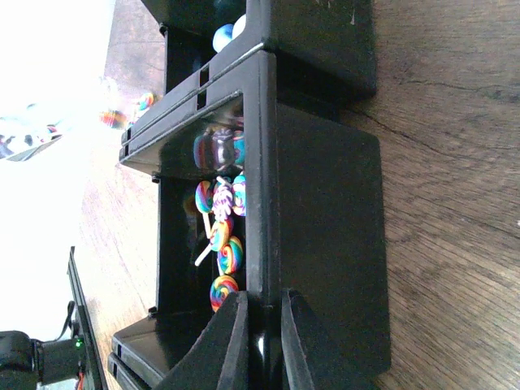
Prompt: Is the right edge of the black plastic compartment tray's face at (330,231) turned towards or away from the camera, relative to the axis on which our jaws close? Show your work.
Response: Normal (right, down, forward): x=0.67, y=-0.08, z=-0.74
Line between the fingertips: x=1.00, y=0.00, z=-0.01
Result: away

